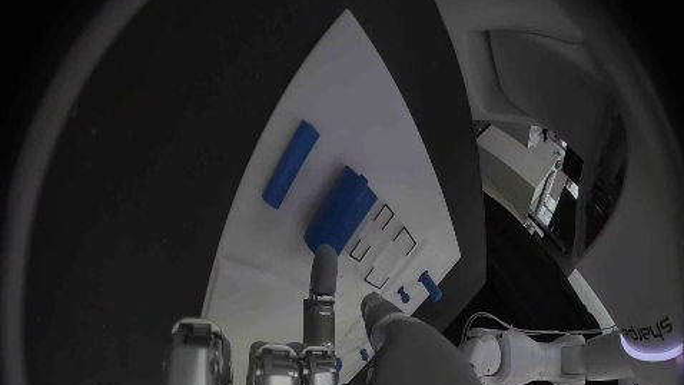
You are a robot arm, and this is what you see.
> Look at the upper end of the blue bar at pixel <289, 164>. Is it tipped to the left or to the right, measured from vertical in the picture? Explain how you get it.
Ends: upper <311, 126>; lower <270, 204>
Result: to the right
